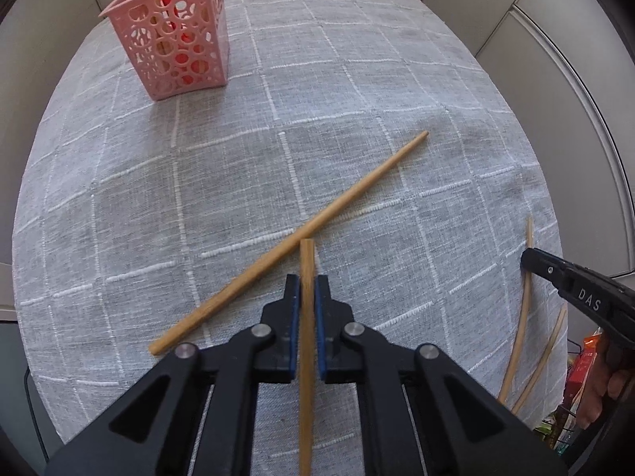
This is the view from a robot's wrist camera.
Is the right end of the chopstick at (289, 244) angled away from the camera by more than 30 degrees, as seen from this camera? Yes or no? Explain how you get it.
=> Ends: right (428, 132); left (151, 353)
Axis, left to right (right, down, forward): (0.75, -0.62, 0.24)
Result: no
